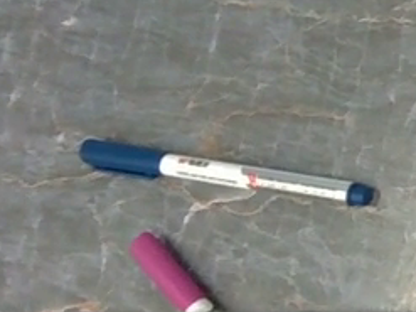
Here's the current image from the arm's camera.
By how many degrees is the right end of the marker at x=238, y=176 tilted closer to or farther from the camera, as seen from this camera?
Closer to the camera by 34 deg
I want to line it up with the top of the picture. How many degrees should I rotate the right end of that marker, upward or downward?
Turn it upward by 8 deg
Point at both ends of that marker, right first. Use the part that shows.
x=375, y=195 and x=79, y=153
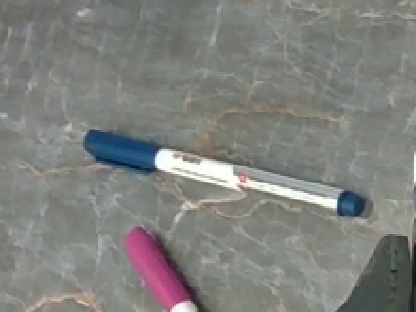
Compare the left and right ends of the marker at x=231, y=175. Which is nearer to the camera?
The right end
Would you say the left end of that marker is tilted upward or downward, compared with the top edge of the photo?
Upward
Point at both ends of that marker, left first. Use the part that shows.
x=83, y=143 and x=368, y=205
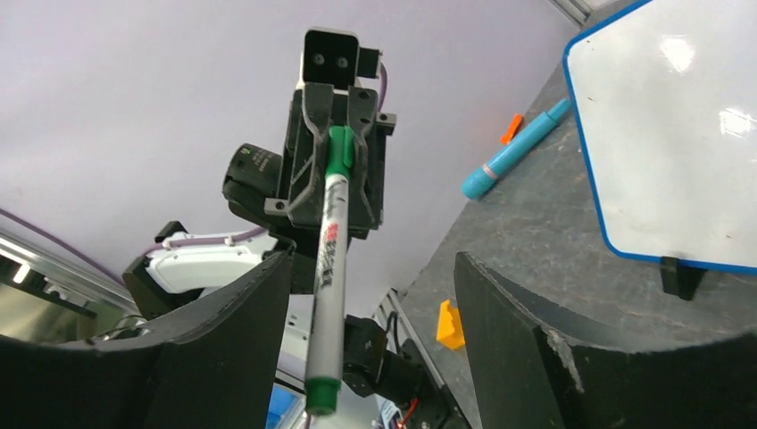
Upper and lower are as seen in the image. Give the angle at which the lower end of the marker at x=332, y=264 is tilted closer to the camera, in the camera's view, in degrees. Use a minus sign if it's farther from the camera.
46
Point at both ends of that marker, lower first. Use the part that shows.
x=322, y=416 and x=342, y=126
